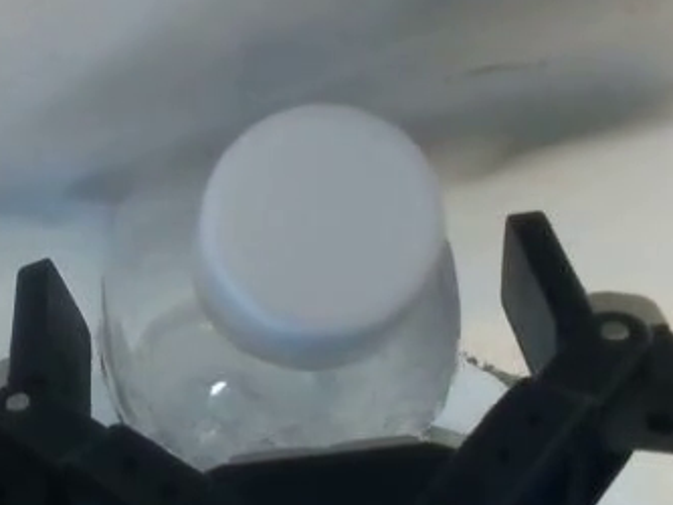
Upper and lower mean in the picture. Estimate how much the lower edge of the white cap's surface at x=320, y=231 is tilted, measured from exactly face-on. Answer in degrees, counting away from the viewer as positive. -16
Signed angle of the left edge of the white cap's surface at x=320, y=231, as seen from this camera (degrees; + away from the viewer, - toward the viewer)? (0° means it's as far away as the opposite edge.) -4
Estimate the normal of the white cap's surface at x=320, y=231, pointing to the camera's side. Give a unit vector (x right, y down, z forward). x=0.07, y=-0.27, z=-0.96
